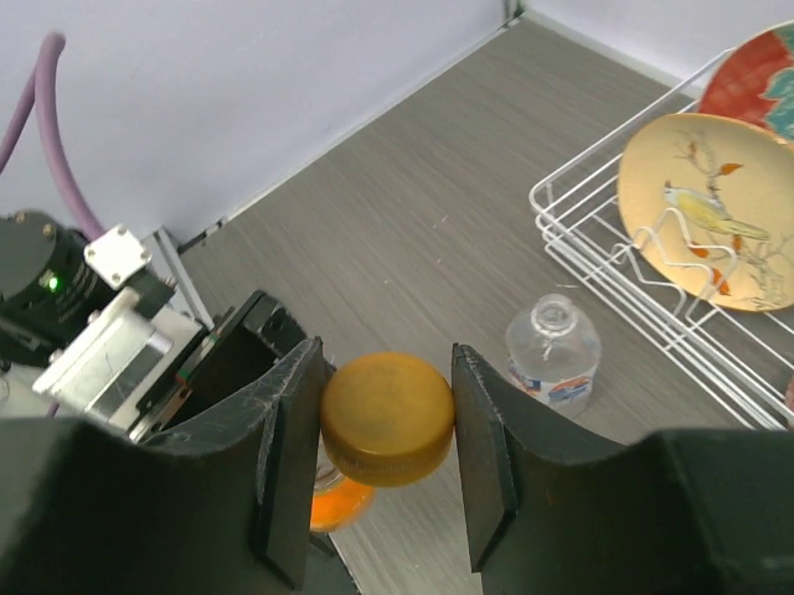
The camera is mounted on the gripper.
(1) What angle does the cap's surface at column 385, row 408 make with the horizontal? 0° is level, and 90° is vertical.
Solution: 21 deg
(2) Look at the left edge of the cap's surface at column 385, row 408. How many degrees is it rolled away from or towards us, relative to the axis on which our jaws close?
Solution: 1 deg towards us
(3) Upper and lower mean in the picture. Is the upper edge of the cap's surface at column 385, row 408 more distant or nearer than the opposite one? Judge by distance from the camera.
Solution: More distant
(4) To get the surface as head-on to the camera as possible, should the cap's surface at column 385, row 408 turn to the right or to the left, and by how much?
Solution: 0 deg
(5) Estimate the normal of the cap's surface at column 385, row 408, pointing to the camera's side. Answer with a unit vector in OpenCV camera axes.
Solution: (0.02, -0.71, -0.70)
